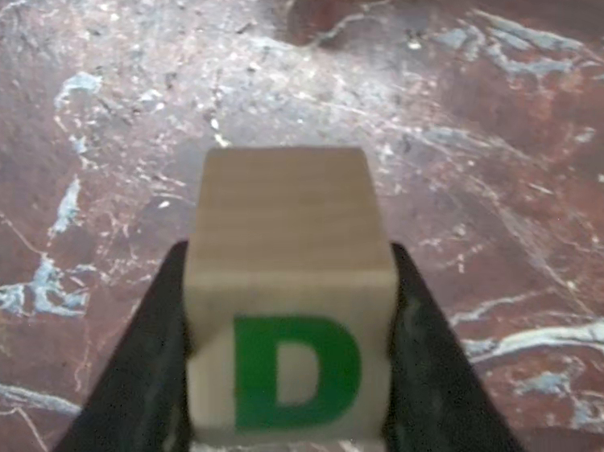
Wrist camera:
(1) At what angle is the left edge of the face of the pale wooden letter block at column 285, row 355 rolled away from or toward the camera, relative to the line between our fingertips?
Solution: Toward by 2 deg
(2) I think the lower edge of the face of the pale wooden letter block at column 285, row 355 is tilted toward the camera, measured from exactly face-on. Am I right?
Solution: No
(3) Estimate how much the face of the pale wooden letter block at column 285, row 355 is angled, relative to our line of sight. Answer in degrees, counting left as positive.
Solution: -2
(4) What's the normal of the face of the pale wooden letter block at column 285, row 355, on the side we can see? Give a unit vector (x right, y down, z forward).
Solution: (0.05, 0.58, -0.81)
